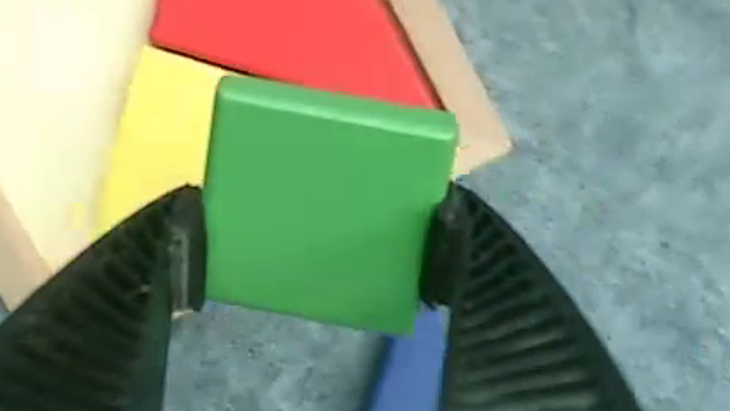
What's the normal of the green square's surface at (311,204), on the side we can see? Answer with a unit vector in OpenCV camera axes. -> x=0.02, y=0.33, z=-0.94
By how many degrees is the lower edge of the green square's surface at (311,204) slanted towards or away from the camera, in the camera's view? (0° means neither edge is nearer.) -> away by 19°
